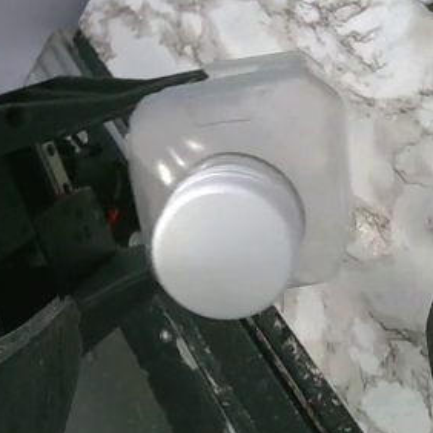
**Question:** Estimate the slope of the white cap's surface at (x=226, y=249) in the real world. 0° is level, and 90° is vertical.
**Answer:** 44°

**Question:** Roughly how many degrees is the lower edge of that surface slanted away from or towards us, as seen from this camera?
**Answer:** 16° away

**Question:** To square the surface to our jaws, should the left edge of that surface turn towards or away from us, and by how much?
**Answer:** turn it 2° towards us

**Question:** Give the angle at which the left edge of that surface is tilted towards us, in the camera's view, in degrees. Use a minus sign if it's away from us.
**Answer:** -7

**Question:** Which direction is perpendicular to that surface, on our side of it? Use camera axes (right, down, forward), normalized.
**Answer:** x=-0.14, y=0.23, z=-0.96

